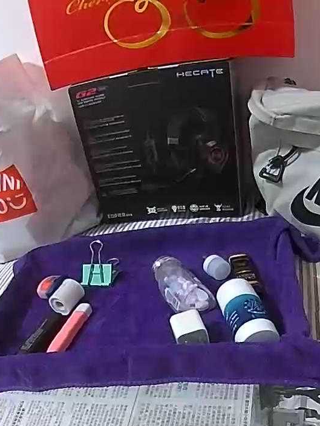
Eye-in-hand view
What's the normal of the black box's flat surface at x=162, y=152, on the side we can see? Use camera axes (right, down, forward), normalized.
[-0.24, 0.46, -0.85]

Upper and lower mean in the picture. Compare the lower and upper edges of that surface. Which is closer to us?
the upper edge

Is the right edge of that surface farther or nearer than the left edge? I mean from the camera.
nearer

